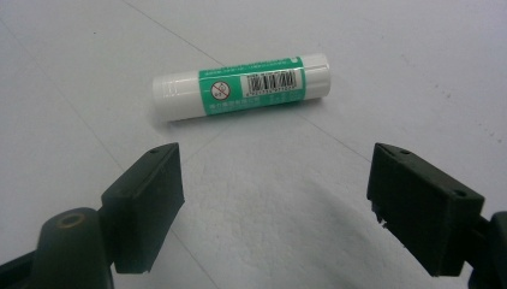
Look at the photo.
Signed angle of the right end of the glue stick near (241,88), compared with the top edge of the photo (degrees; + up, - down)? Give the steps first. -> Ends: right (329,73); left (154,103)
Result: 10
